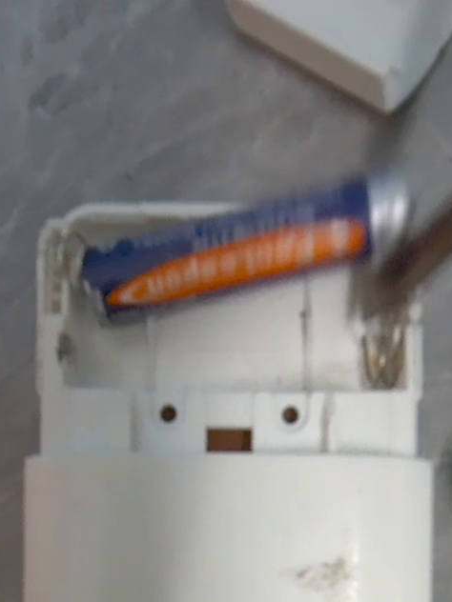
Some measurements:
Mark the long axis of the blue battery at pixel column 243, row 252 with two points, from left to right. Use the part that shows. column 85, row 290 and column 409, row 213
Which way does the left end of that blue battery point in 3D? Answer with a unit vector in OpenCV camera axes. x=-0.98, y=0.20, z=0.07
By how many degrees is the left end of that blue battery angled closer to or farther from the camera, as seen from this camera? farther by 2°
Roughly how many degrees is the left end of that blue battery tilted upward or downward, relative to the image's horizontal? down by 13°
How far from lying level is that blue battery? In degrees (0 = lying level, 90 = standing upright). 8°
